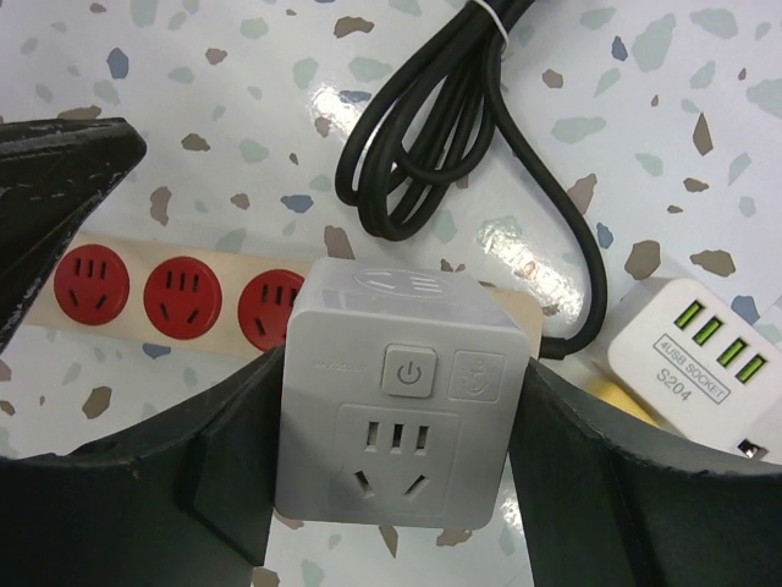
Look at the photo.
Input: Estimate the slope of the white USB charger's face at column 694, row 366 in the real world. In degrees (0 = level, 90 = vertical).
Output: 0°
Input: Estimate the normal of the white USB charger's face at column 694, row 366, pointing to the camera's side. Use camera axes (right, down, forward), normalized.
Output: x=-0.13, y=0.00, z=-0.99
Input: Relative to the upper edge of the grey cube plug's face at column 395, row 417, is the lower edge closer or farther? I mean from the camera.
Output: farther
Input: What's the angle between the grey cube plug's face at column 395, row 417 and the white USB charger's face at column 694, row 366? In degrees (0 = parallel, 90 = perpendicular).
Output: 12°
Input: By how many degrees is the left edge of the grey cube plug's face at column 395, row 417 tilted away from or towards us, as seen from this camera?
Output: 3° towards us
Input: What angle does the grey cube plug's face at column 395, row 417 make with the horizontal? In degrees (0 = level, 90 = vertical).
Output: 12°
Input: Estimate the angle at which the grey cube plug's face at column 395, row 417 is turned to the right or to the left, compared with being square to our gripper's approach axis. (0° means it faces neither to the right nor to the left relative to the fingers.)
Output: 5° to the right
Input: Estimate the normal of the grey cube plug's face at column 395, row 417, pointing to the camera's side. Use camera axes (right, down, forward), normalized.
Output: x=0.04, y=0.11, z=-0.99
